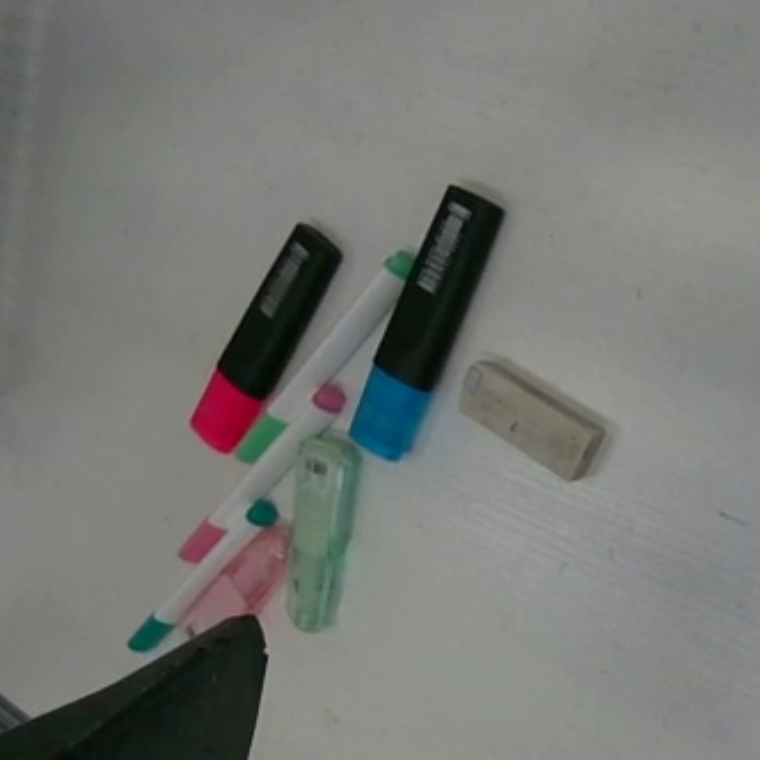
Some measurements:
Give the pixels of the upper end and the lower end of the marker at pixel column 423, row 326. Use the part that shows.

column 475, row 194 and column 373, row 453

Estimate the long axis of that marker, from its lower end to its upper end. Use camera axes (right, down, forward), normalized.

x=0.35, y=-0.90, z=-0.27

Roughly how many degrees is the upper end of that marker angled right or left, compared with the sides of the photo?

Right by 21°.

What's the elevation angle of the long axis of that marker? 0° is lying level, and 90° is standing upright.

1°.

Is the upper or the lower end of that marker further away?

Lower.

